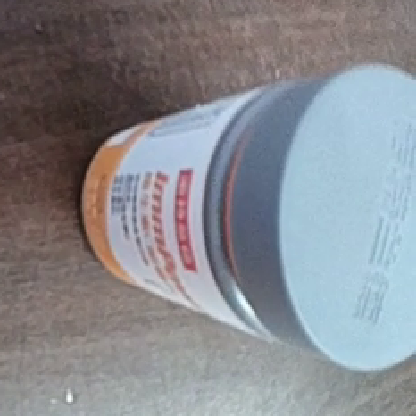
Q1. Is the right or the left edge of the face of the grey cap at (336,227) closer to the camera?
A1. Left

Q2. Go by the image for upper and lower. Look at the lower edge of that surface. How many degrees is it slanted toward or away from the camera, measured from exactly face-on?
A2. Away by 5°

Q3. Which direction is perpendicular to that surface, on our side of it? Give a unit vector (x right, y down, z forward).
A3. x=0.45, y=0.04, z=-0.89

